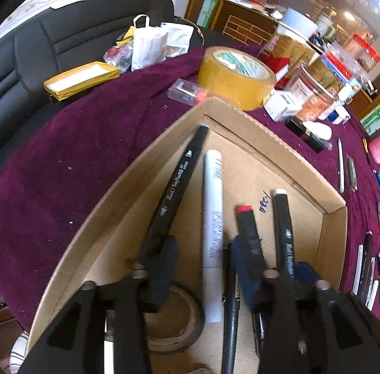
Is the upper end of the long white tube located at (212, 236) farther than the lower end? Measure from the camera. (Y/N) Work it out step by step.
Ends: upper (213, 149); lower (211, 322)
Axis, lower to upper (right, down, forward): (0.06, -0.90, 0.44)
Result: Y

